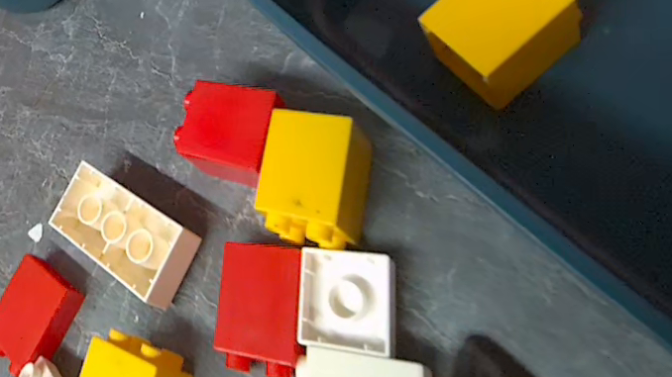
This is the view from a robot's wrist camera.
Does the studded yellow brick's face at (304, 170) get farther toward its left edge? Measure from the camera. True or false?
true
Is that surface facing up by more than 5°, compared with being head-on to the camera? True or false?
true
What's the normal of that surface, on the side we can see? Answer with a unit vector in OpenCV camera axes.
x=-0.28, y=-0.26, z=-0.92
